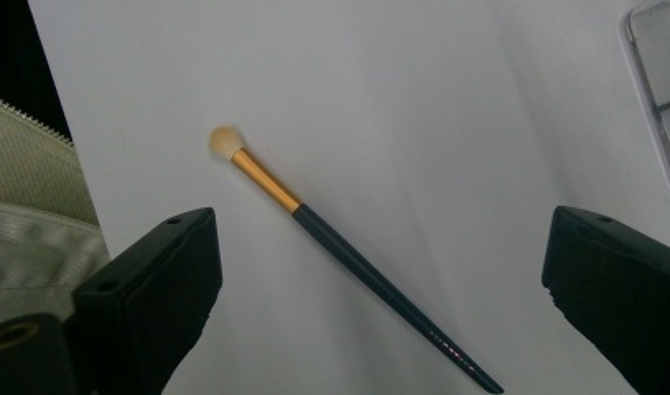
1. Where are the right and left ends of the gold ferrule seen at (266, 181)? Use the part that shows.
(296, 209) and (235, 152)
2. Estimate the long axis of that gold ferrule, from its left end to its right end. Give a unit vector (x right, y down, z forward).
x=0.73, y=0.68, z=-0.07
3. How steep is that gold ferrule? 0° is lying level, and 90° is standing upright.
0°.
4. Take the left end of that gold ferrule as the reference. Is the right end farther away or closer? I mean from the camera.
Closer.
